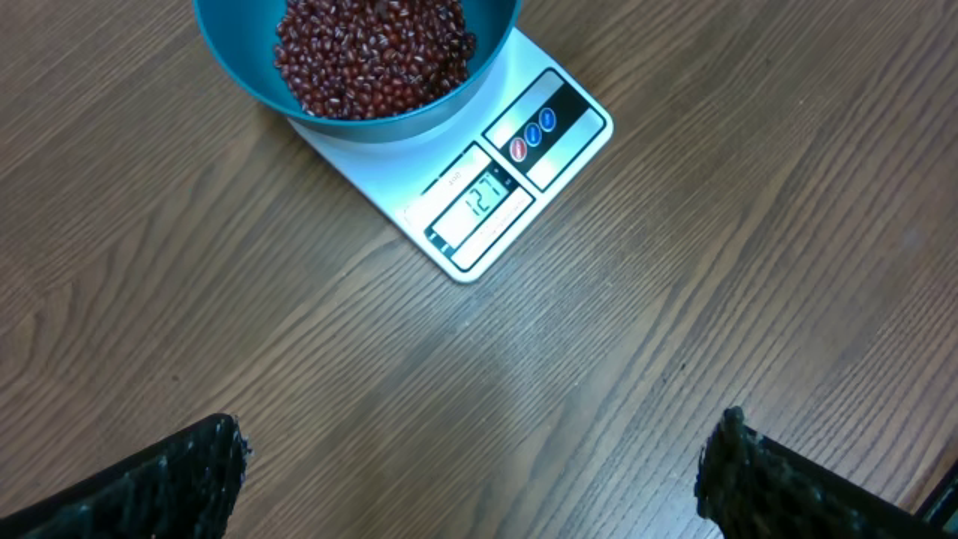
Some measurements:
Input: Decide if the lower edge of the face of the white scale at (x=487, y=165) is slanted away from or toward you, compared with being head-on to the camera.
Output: toward me
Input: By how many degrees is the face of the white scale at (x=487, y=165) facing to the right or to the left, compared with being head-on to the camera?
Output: 6° to the right
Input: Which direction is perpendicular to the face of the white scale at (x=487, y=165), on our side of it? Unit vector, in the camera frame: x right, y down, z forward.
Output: (0.08, -0.08, -0.99)
